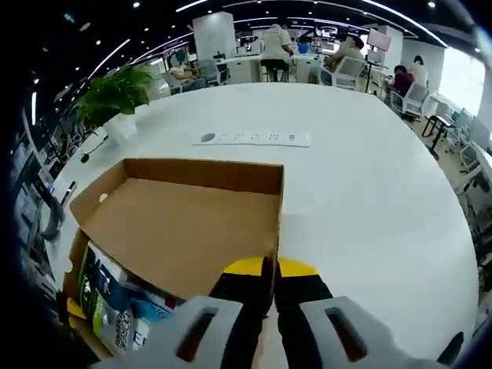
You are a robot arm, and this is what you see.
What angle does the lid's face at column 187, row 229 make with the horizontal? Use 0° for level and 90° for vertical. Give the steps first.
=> Normal (right, down, forward): (-0.06, -0.81, -0.58)
Up: (-0.14, -0.67, -0.73)
Result: 13 degrees.
